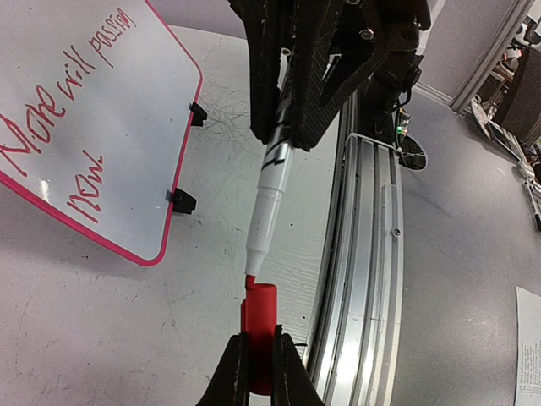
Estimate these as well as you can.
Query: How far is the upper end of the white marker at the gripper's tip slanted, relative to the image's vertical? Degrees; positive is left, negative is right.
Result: -11
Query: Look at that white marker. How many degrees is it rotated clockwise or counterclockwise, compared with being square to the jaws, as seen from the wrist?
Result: 13° clockwise
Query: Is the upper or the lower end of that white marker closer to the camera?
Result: Lower
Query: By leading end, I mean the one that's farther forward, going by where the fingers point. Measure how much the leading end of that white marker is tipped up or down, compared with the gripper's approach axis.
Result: 59° up
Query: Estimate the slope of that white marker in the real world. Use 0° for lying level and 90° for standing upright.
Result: 30°
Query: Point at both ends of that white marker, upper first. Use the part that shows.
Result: column 288, row 96 and column 253, row 276
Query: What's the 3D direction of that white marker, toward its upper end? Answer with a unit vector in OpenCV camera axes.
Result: (0.19, -0.98, 0.08)
